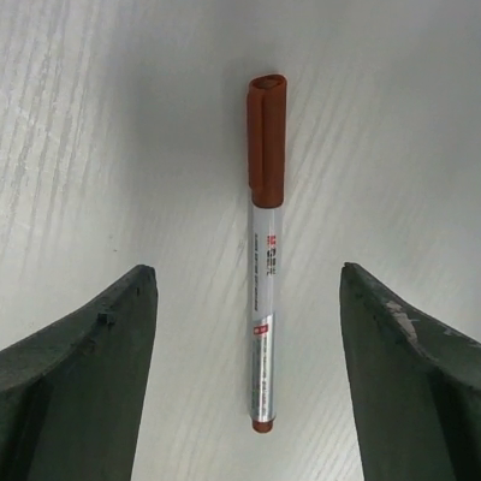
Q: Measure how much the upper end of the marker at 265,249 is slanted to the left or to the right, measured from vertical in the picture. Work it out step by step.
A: Ends: upper 268,74; lower 261,432
Result: right by 1°
